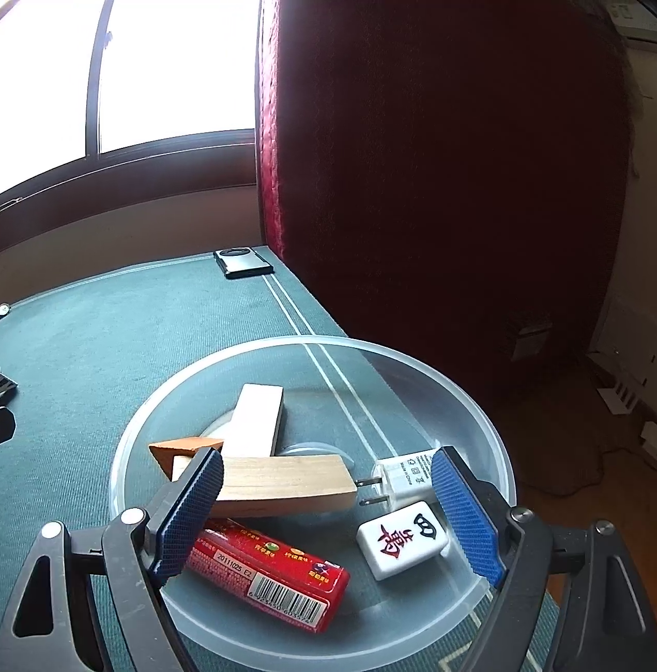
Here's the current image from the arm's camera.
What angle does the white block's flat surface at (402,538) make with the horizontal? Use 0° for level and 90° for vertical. 1°.
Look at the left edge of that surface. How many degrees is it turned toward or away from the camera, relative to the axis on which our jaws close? Toward the camera by 3°.
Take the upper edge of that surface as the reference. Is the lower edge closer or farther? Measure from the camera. Closer.
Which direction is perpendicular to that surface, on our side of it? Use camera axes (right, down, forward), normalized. x=0.05, y=-0.85, z=-0.52
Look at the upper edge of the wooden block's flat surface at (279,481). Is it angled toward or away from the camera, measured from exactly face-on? Away from the camera.
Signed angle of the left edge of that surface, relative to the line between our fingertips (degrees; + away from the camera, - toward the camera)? -13
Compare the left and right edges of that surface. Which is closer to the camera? The left edge.
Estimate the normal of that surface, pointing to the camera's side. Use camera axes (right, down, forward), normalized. x=0.22, y=-0.92, z=-0.33
